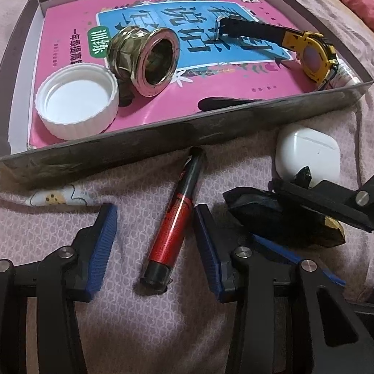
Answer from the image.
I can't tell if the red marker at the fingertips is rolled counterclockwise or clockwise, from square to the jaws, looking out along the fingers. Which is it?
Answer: CW
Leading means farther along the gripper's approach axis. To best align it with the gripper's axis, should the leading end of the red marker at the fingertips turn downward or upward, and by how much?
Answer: turn it 44 degrees down
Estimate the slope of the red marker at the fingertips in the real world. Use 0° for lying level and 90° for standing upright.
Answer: 4 degrees
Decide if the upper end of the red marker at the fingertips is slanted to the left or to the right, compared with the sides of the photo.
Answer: right
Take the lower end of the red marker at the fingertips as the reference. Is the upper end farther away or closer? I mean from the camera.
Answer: farther away
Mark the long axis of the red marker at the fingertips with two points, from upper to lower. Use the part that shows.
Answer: [199, 148] and [149, 293]
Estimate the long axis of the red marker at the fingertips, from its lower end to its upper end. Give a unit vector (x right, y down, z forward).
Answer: (0.28, -0.88, 0.39)
